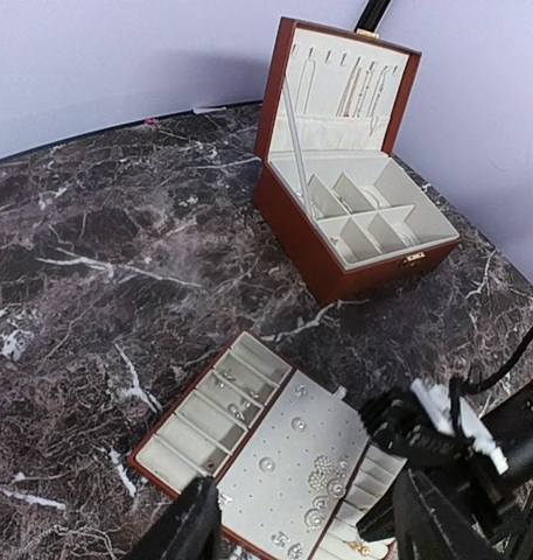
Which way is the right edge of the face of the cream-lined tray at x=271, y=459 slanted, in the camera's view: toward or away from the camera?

away

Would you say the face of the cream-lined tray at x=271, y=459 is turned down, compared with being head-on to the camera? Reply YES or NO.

NO

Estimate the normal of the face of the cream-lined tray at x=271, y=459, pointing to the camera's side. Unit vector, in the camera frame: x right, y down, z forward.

[0.28, -0.61, -0.74]

